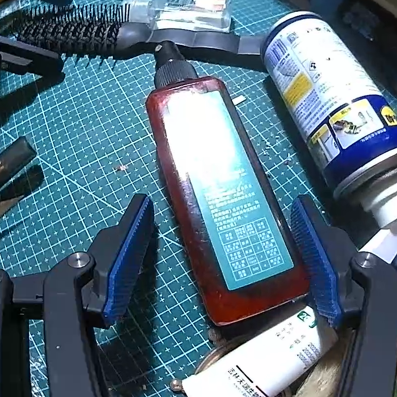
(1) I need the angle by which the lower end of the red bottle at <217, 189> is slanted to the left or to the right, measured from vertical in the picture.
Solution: To the right by 19°.
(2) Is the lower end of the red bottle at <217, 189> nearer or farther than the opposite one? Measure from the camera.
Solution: Nearer.
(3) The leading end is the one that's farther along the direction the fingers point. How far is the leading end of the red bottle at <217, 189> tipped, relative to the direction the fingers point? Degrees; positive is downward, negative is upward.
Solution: -42
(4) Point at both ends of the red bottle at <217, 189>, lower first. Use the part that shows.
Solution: <262, 314> and <175, 62>
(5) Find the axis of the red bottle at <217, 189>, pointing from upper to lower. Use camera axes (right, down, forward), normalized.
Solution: x=0.28, y=0.90, z=-0.33
